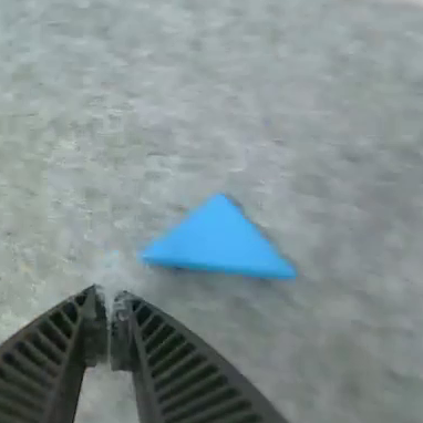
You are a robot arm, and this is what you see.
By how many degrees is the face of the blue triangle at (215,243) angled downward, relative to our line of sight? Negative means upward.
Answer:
-18
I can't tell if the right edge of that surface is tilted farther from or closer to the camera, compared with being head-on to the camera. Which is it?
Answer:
Farther.
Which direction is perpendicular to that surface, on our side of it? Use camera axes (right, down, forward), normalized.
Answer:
[0.14, -0.36, -0.92]
